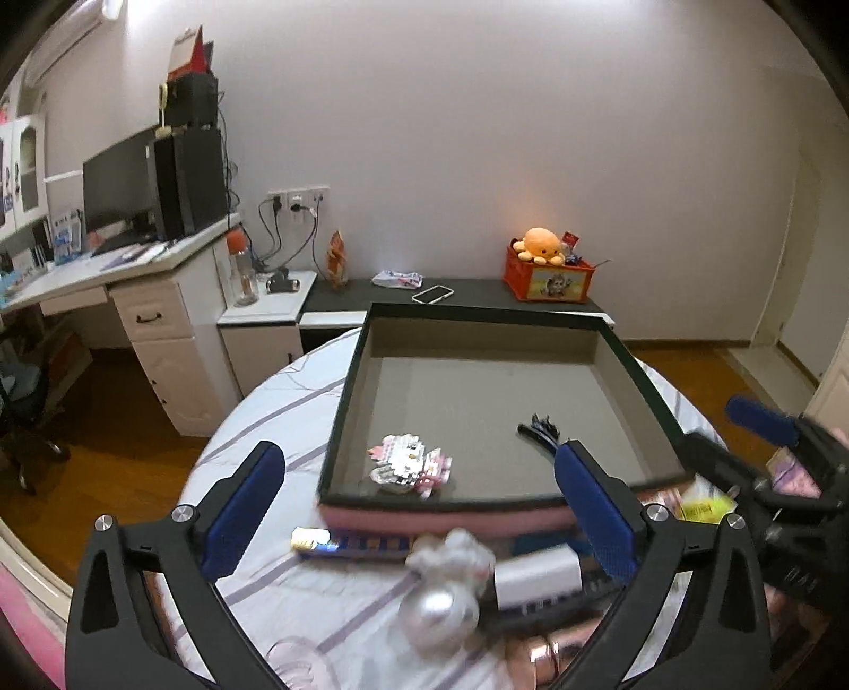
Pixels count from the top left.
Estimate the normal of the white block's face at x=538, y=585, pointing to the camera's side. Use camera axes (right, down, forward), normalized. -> (-0.21, -0.36, -0.91)
